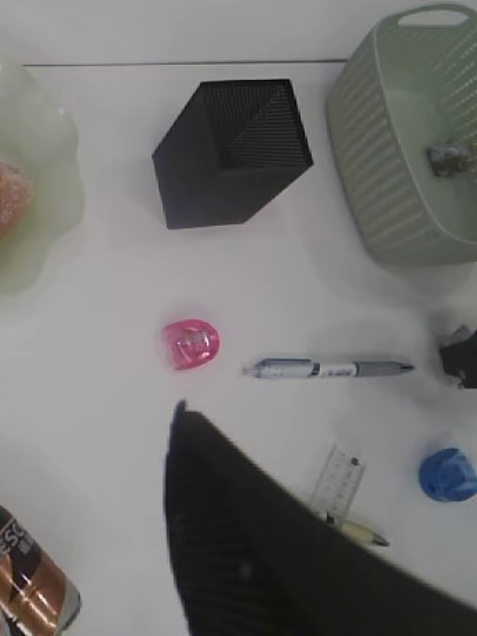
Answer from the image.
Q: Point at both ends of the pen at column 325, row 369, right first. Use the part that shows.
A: column 414, row 370 and column 244, row 368
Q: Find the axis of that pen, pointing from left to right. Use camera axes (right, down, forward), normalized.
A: [0.90, 0.01, 0.44]
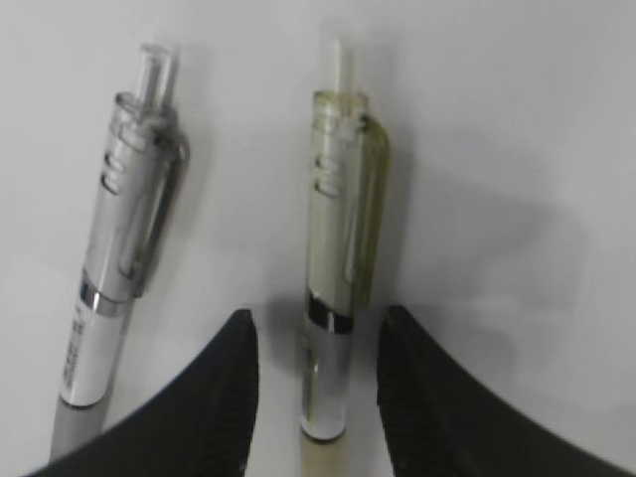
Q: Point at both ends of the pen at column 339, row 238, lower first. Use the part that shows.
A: column 323, row 441 and column 355, row 41
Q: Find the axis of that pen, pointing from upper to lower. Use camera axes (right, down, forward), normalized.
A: [-0.06, 0.92, 0.38]
